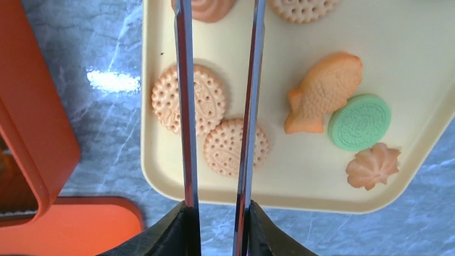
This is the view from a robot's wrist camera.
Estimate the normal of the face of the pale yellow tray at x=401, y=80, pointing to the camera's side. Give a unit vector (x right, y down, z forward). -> x=0.08, y=0.45, z=-0.89
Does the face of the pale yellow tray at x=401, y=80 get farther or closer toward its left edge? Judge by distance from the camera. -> Closer.
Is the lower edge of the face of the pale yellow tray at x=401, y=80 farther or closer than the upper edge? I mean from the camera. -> Farther.
